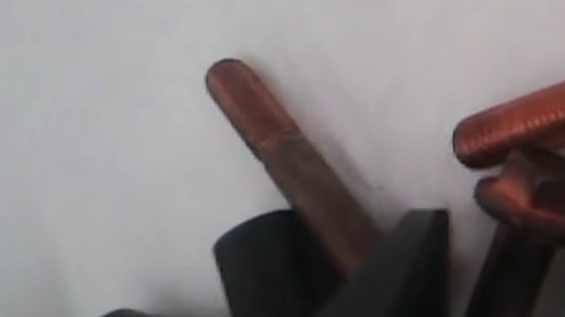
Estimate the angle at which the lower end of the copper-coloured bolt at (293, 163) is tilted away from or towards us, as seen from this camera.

36 degrees towards

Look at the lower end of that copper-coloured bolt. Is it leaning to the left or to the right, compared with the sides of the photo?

right

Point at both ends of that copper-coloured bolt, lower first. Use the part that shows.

(366, 261) and (217, 62)

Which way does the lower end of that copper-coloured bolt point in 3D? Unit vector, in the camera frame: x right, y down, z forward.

x=0.48, y=0.66, z=-0.58

